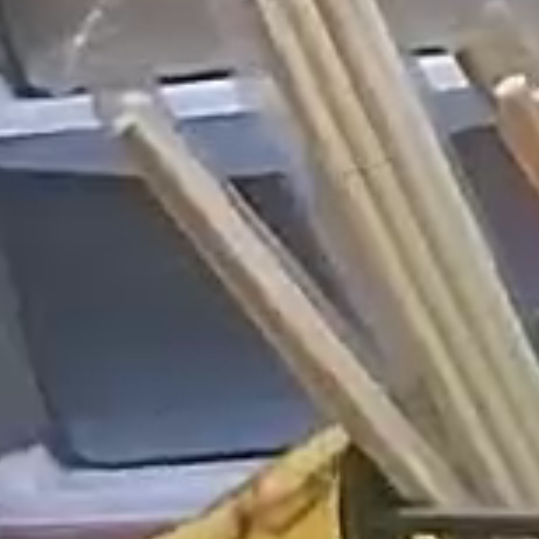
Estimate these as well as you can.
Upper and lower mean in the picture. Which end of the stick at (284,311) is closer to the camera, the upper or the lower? The upper end.
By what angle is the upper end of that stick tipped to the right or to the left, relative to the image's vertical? To the left by 39°.
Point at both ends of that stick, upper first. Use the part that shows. (121,102) and (456,516)
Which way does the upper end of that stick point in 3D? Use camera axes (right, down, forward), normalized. (-0.63, -0.75, -0.22)
